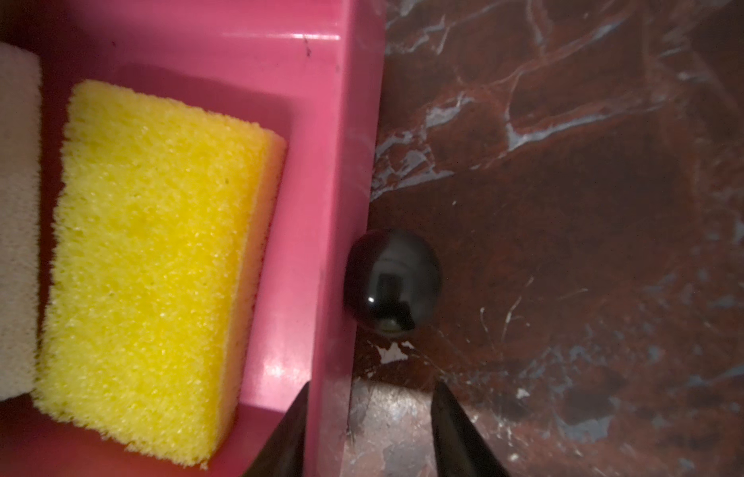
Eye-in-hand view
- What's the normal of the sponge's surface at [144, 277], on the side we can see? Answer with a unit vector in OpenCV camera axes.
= x=-0.11, y=0.03, z=-0.99
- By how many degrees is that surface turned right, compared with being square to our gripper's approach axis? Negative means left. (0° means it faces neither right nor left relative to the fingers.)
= -6
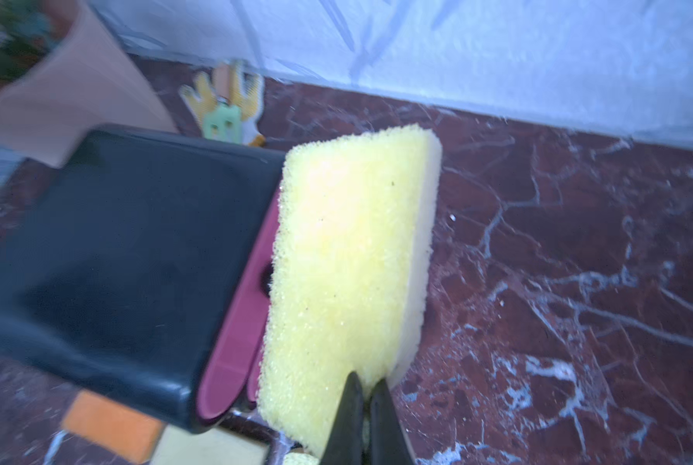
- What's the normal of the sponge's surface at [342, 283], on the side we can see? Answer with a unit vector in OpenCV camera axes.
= x=-0.59, y=-0.14, z=-0.79
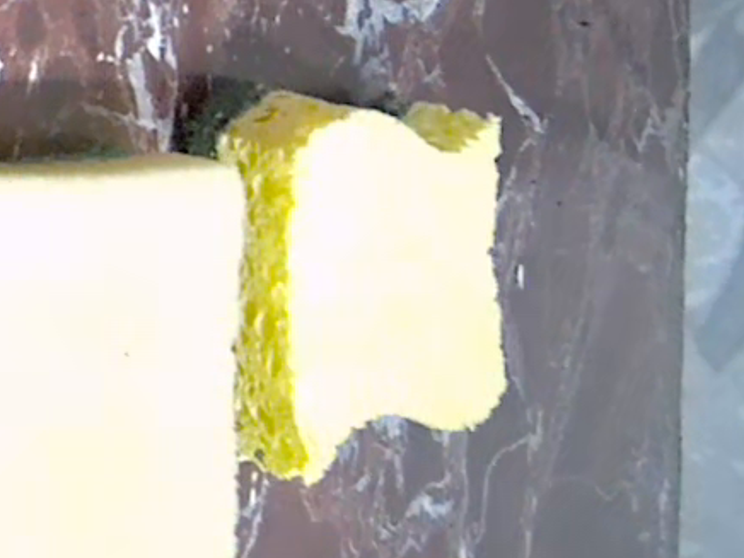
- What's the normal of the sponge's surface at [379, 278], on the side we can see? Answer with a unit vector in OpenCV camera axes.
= x=0.94, y=0.16, z=-0.31
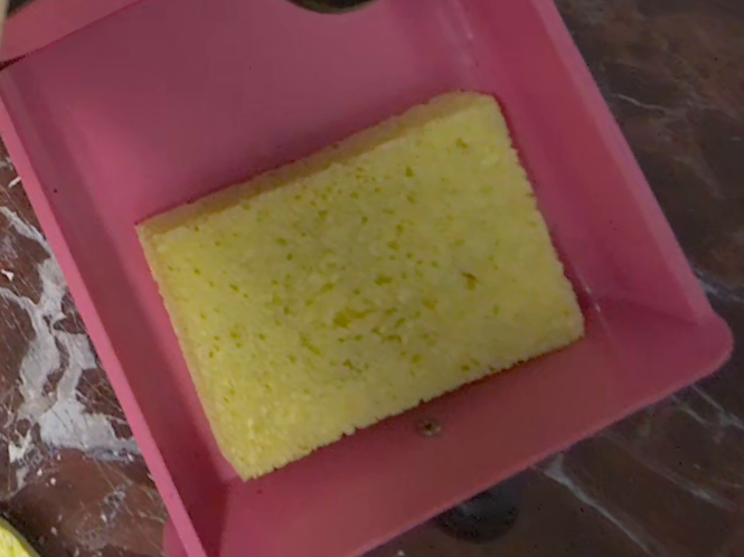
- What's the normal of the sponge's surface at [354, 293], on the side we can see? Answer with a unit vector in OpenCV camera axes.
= x=0.56, y=0.25, z=-0.79
